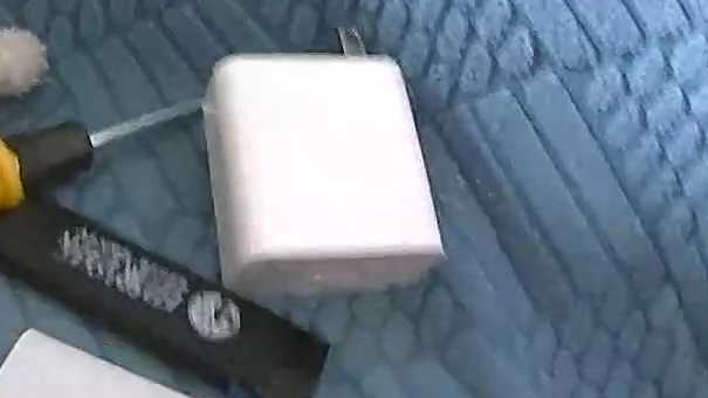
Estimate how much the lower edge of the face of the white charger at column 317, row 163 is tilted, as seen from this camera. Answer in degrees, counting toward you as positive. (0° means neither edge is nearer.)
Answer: 26
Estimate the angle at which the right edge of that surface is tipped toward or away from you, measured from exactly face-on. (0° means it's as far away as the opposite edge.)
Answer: 15° away
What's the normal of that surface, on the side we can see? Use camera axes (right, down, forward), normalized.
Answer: [0.27, -0.39, -0.88]
